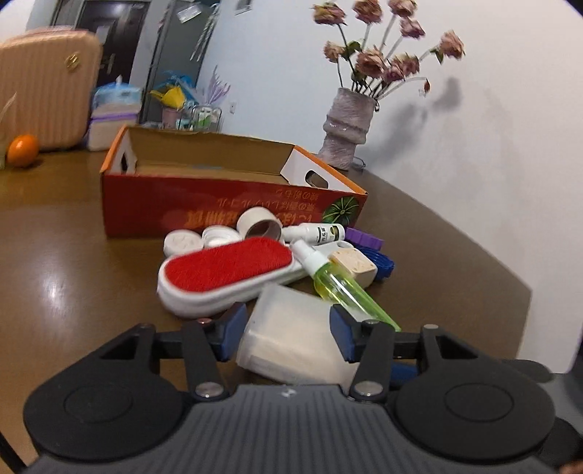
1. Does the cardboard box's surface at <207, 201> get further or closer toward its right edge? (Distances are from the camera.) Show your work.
Normal (right, down, forward): [0.43, 0.58, -0.70]
Result: Further.
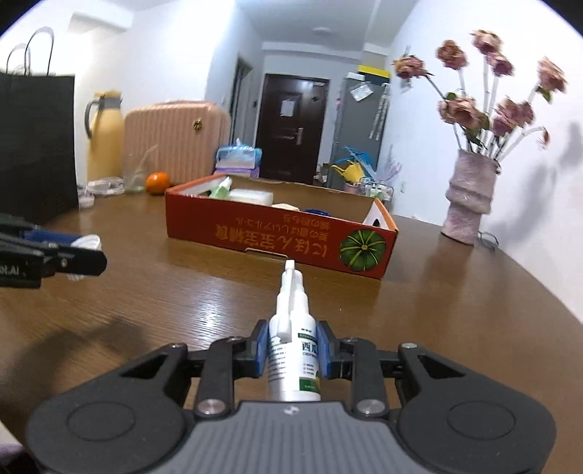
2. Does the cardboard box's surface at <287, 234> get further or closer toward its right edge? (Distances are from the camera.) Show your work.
Normal (right, down, forward): [-0.19, 0.36, -0.92]
Result: Closer.
